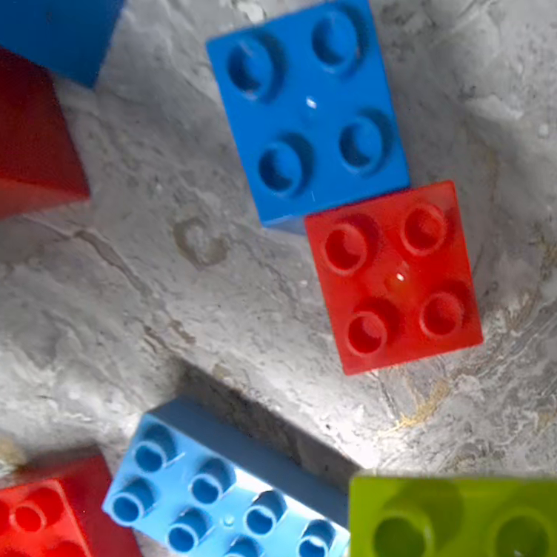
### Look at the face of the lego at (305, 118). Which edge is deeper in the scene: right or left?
left

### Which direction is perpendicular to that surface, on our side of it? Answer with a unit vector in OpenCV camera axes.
(-0.33, 0.02, -0.94)

